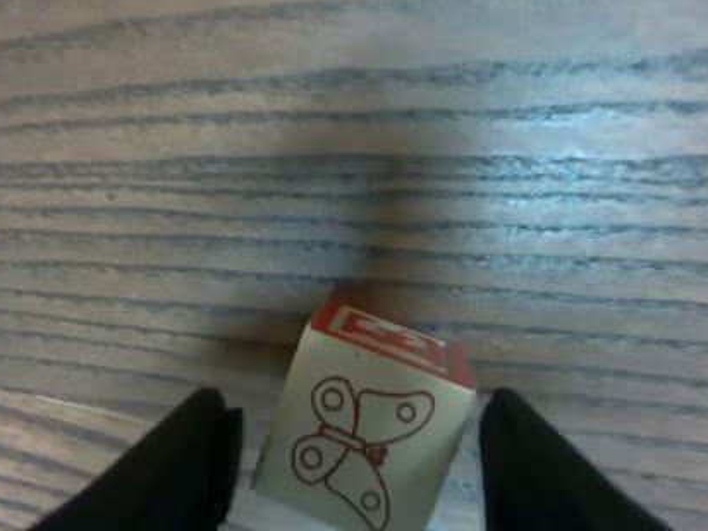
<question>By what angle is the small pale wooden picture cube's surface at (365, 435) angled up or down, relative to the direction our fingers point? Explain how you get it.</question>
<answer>Normal (right, down, forward): [-0.07, 0.04, -1.00]
Fingers: [-0.02, -0.51, 0.86]
Result: 28° up</answer>
